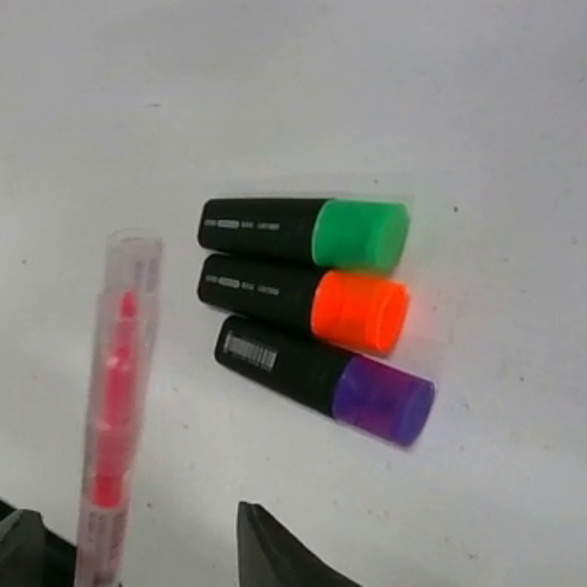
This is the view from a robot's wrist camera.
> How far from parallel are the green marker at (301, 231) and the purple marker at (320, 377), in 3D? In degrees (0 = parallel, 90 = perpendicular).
6 degrees
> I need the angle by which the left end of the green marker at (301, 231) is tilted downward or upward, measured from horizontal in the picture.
4 degrees up
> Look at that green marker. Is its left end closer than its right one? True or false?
false
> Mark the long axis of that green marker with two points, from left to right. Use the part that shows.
(199, 224) and (406, 239)
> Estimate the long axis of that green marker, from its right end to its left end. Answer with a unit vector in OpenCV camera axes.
(-0.75, -0.13, 0.65)
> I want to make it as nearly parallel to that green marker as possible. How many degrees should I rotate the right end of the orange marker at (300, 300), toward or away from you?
0 degrees
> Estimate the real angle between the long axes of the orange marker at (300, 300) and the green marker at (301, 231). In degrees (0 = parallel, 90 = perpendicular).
2 degrees
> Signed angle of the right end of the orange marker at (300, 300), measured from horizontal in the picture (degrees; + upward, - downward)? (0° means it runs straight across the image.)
-12
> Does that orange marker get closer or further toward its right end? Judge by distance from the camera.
closer
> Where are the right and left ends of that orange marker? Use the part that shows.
(403, 323) and (200, 278)
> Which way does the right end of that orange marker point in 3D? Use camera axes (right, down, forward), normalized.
(0.74, 0.17, -0.66)
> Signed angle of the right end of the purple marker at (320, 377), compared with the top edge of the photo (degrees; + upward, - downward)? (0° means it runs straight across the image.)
-23
